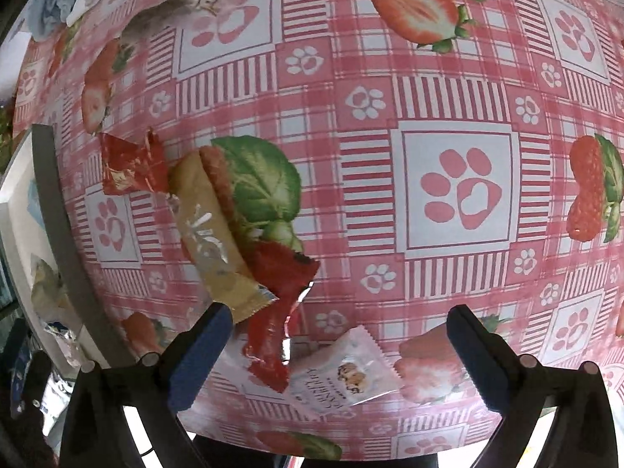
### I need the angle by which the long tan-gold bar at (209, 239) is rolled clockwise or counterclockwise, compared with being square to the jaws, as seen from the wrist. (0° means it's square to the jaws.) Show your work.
Ends: upper (179, 156); lower (247, 318)
Axis, lower to upper (right, down, forward): x=-0.42, y=-0.91, z=-0.02
Fingers: x=0.09, y=-0.27, z=0.96
Result: 25 degrees counterclockwise

